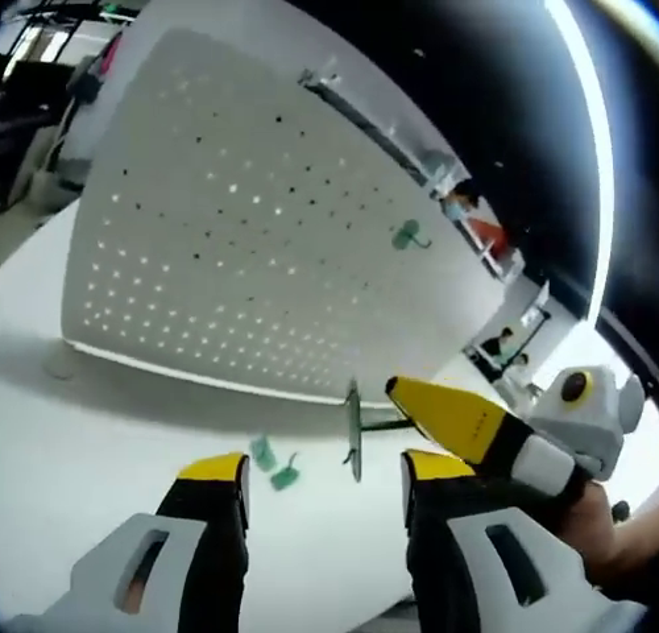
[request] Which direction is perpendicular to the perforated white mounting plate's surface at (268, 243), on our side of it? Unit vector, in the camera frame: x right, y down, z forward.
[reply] (0.36, 0.61, -0.70)
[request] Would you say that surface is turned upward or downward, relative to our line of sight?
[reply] down
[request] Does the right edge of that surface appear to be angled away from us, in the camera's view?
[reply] yes
